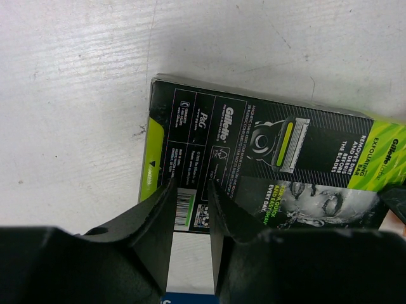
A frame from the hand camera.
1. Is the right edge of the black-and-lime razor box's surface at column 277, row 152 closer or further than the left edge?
Further
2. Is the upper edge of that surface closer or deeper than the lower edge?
Closer
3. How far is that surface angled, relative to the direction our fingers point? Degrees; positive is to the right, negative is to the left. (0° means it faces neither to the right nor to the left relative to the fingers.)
9
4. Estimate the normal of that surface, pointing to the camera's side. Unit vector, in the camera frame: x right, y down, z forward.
(0.12, 0.33, -0.94)
